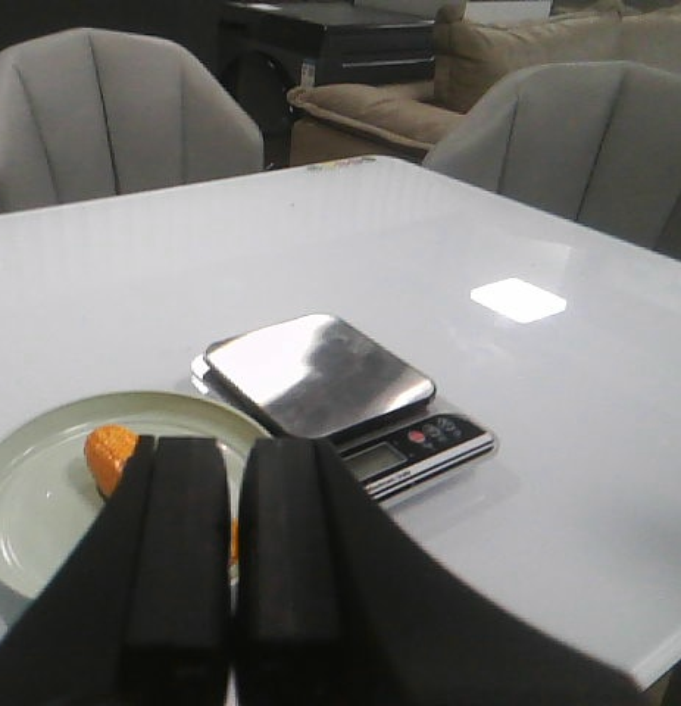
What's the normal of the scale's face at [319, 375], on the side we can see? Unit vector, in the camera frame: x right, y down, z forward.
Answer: [0.13, -0.85, -0.51]
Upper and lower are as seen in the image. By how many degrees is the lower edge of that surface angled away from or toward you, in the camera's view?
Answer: Toward me by 57 degrees.
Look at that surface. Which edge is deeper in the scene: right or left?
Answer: The right edge.
